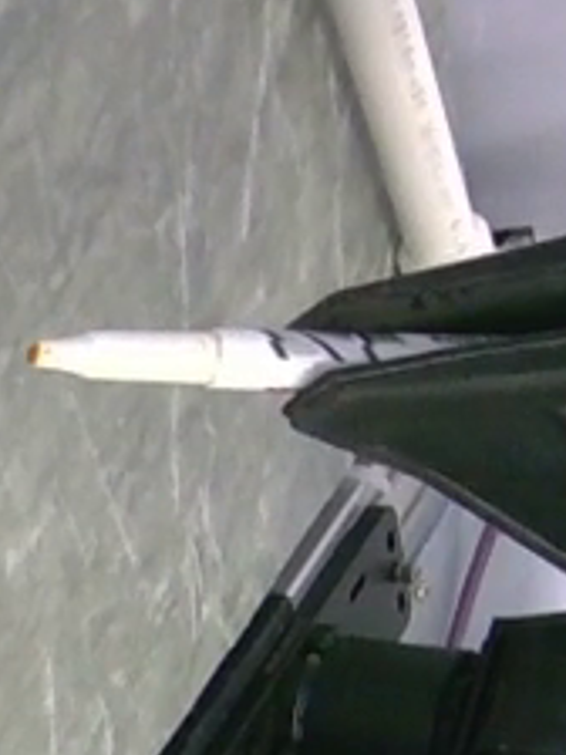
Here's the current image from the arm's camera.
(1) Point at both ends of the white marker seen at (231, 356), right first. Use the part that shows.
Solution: (457, 352) and (27, 359)
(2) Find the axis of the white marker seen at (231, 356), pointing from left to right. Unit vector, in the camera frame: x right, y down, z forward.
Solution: [0.94, 0.04, 0.33]
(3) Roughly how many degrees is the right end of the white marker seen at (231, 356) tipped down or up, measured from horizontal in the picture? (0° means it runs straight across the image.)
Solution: 1° up
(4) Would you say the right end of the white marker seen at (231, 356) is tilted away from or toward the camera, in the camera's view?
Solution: away from the camera
